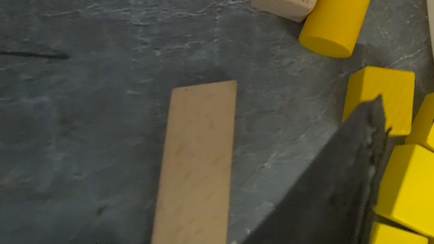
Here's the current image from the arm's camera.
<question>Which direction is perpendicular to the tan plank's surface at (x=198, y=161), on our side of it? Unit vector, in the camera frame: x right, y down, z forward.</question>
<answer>x=0.03, y=-0.06, z=-1.00</answer>
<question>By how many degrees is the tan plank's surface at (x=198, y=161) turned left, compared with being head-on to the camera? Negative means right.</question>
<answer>0</answer>
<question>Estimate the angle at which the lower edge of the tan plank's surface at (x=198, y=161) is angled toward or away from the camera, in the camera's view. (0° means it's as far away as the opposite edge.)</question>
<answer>0°</answer>
